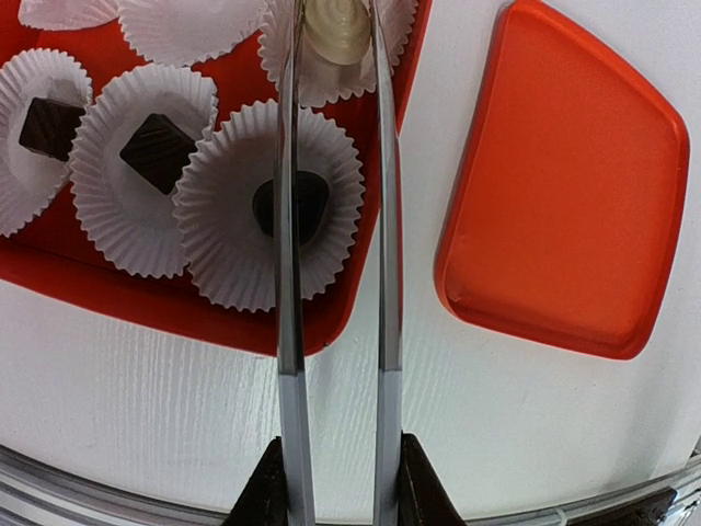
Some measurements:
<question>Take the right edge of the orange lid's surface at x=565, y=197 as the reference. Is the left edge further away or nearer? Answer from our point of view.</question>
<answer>Nearer</answer>
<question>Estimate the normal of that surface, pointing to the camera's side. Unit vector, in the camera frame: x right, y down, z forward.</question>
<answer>x=0.18, y=0.15, z=-0.97</answer>
